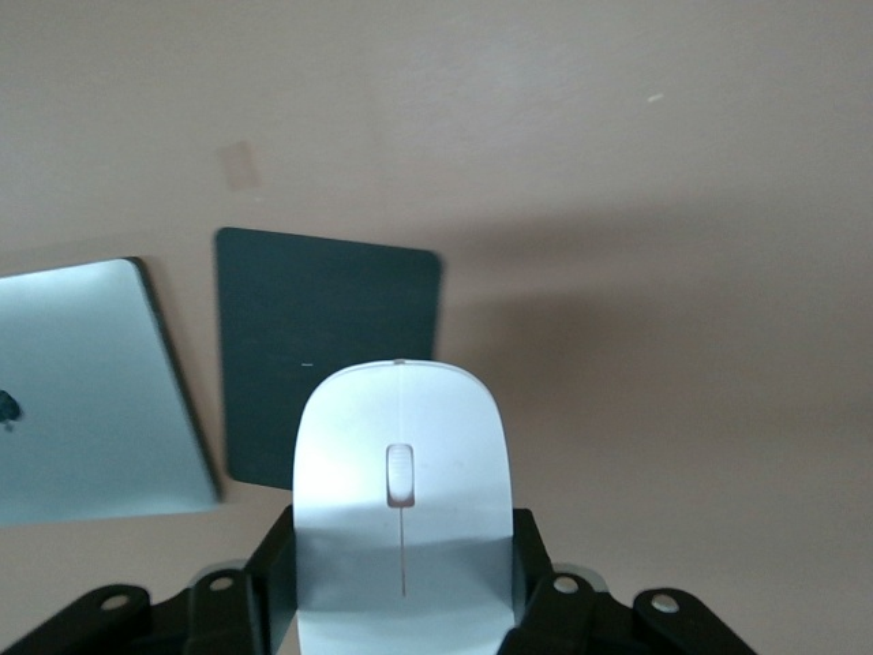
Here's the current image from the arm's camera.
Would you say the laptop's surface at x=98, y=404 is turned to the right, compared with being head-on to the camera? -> No
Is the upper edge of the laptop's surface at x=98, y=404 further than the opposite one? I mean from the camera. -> No
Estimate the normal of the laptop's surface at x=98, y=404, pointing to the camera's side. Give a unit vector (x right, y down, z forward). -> (-0.12, 0.30, -0.95)
